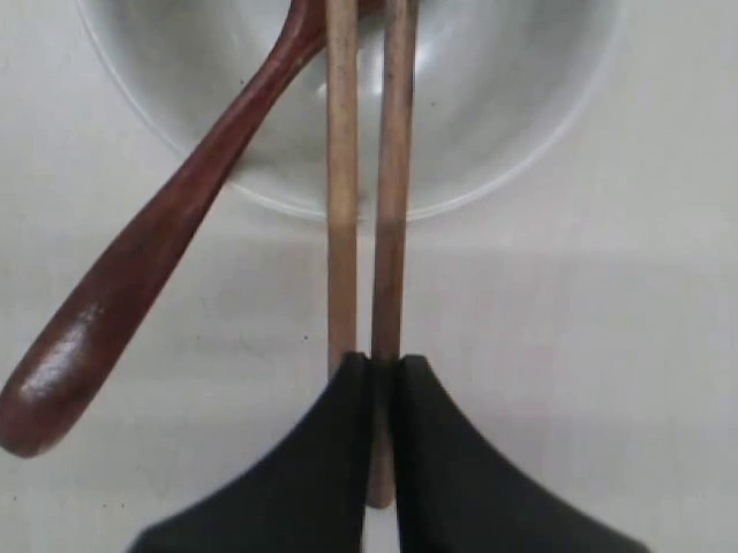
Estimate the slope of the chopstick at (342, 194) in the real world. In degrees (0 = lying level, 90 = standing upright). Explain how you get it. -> Ends: lower (342, 373); upper (341, 0)
Axis, upper to lower (right, down, forward): [-0.01, 0.99, 0.16]
Up: [0.05, 0.20, -0.98]
Result: 3 degrees
